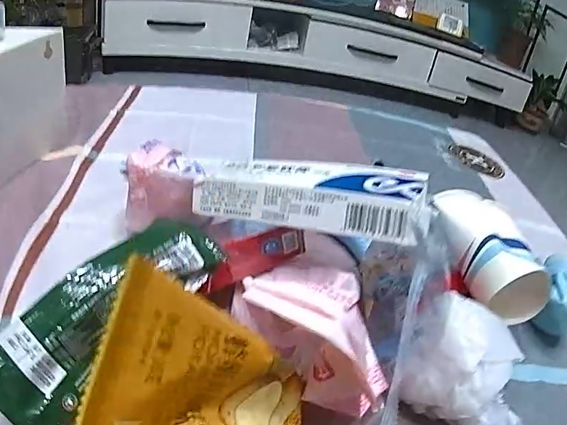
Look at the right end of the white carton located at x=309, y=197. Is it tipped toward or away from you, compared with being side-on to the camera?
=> Toward.
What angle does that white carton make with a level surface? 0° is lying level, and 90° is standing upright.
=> 19°.
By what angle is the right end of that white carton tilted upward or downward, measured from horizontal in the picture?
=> Down by 7°.
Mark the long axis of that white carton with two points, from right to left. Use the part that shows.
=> x=424, y=213 and x=193, y=186
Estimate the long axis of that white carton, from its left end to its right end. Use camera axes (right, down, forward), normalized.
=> x=0.88, y=0.11, z=-0.46
